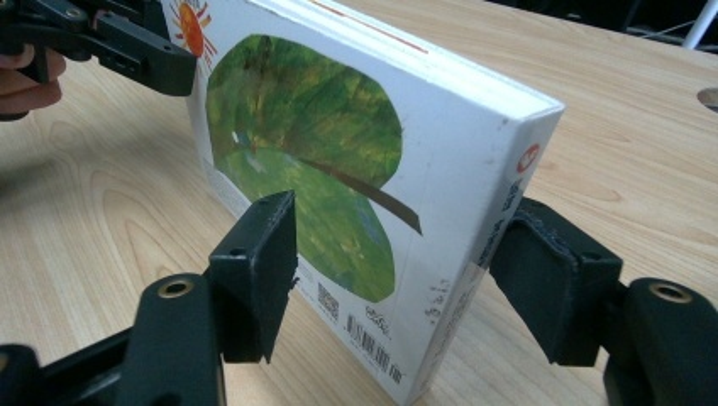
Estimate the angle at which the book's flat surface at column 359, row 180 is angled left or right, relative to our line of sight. Left by 50°
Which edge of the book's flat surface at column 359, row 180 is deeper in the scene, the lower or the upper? Lower
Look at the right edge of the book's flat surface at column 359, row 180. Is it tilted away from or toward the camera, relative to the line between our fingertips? Toward
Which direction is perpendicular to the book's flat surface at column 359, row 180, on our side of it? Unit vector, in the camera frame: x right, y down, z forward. x=-0.73, y=0.33, z=-0.59
